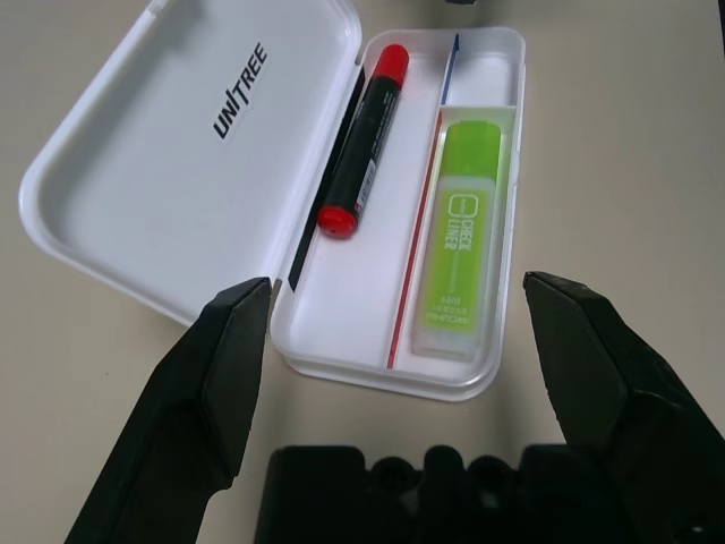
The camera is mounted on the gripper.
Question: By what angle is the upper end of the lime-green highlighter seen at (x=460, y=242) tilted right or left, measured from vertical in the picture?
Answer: right by 7 degrees

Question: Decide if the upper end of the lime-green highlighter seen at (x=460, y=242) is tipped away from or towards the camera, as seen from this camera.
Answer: away from the camera

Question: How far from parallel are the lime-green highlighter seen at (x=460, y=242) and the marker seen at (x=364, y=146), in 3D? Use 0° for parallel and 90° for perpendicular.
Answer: 3 degrees

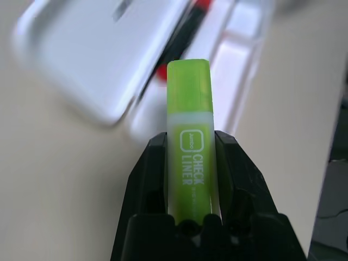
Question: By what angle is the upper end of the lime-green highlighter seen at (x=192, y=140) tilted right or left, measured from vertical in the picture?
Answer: left by 3 degrees

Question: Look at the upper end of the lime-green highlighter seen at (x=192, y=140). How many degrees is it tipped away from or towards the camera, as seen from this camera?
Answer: away from the camera by 18 degrees

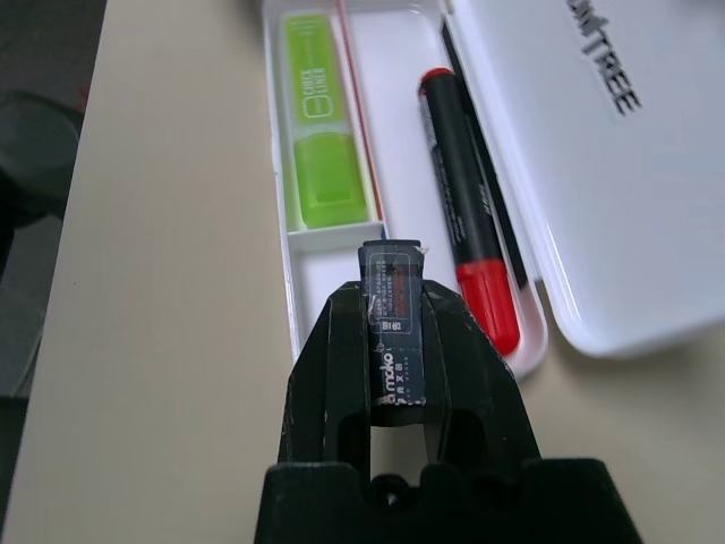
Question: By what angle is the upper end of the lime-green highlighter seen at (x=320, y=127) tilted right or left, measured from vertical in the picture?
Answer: left by 8 degrees

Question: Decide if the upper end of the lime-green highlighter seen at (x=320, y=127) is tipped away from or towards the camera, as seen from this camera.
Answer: away from the camera

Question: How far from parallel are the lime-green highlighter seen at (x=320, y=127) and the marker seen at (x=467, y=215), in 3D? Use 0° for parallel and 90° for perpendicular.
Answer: 1 degree

